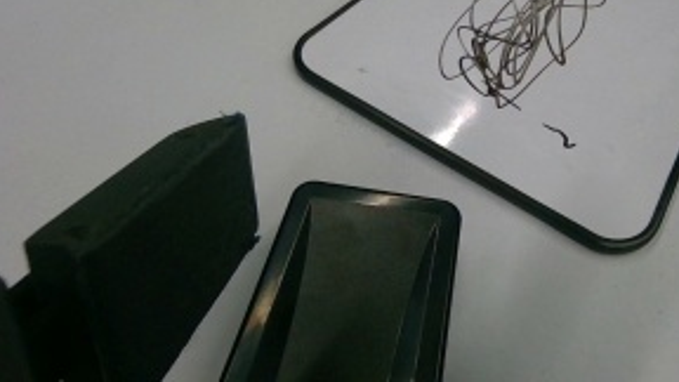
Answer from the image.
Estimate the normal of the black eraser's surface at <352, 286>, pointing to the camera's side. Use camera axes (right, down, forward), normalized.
(-0.11, -0.51, -0.86)

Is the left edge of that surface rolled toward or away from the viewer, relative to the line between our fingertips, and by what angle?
4° toward the viewer

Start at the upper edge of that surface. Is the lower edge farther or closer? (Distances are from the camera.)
closer

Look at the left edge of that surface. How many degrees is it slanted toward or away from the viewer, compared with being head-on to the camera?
6° away from the viewer

